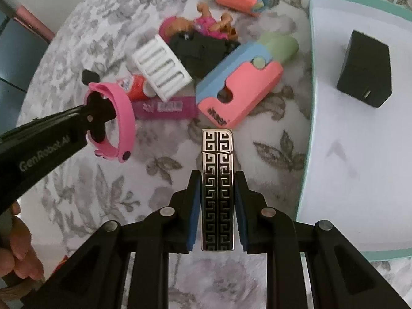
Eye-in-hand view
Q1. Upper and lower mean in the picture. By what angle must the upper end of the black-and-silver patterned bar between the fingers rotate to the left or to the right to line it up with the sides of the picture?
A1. Turn it 2 degrees to the right.

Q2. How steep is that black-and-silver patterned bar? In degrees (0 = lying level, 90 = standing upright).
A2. 0 degrees.

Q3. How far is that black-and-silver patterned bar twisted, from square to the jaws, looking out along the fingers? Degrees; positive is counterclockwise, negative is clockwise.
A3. 2

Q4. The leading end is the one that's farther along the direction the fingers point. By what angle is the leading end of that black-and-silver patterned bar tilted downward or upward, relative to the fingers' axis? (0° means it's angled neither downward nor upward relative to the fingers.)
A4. 58 degrees upward.

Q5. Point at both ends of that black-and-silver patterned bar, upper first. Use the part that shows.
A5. <216, 129> and <220, 251>

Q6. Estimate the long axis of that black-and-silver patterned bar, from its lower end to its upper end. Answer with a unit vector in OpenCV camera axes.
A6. x=-0.02, y=-0.99, z=0.16

